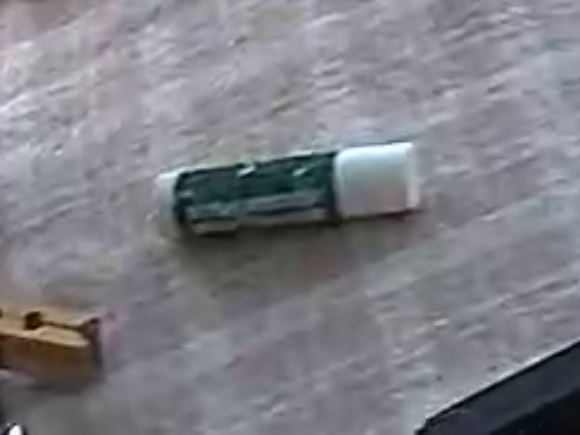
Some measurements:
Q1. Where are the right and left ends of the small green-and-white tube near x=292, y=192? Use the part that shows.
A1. x=422, y=175 and x=165, y=210

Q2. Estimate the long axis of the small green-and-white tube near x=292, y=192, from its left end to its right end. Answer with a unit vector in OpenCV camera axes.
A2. (0.94, -0.10, -0.32)

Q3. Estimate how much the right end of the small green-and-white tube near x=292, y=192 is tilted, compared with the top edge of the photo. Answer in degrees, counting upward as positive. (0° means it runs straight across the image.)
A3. 8

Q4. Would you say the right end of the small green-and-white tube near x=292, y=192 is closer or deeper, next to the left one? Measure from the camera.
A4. Closer

